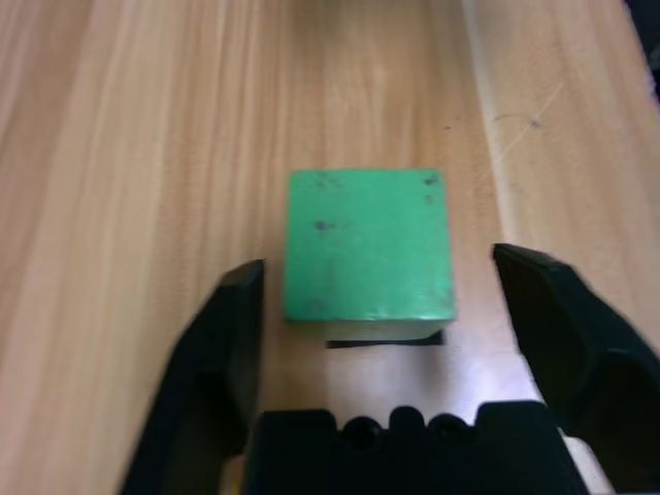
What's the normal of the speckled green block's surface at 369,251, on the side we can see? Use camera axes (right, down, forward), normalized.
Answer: (0.01, -0.30, -0.95)
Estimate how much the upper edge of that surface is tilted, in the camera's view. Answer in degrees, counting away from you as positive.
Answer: 17
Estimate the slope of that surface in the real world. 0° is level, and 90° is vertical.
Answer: 3 degrees
